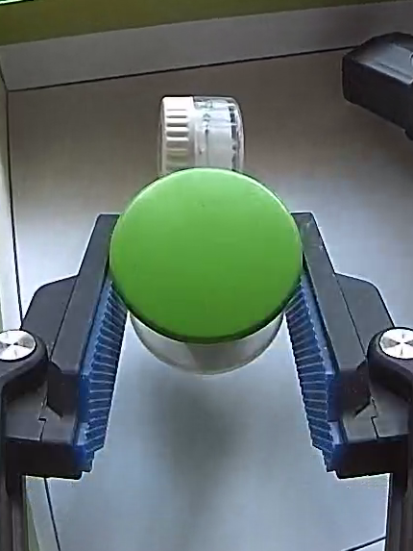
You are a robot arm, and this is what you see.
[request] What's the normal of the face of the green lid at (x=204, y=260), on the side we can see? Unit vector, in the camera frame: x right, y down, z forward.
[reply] [0.02, -0.33, -0.95]
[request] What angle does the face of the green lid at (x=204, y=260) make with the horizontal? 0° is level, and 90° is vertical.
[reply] 5°
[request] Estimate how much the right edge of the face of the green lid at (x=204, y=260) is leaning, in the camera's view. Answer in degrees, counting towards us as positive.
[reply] -1
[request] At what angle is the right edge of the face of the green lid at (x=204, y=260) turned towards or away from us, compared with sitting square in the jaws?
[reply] 0°
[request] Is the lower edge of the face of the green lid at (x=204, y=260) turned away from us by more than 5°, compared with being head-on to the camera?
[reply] no
